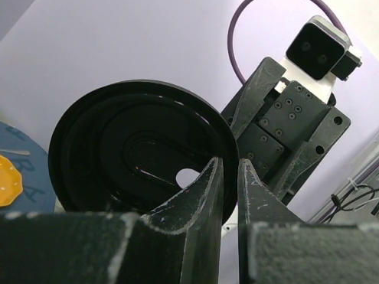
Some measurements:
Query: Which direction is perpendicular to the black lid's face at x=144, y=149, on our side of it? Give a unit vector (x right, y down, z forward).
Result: (-0.17, 0.38, -0.91)
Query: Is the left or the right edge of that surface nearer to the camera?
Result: Right
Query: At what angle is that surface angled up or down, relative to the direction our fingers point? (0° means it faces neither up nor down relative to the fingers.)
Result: Up by 31°
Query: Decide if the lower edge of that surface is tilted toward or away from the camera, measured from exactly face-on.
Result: Away
